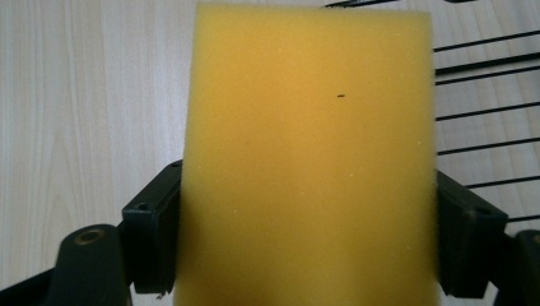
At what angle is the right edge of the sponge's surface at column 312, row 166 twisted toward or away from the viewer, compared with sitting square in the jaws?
0 degrees
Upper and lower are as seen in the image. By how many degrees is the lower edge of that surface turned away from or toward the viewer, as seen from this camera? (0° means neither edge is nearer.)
1 degree toward
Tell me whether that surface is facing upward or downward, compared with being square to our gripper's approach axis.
up
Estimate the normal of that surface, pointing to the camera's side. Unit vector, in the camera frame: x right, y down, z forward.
(0.01, -0.06, -1.00)
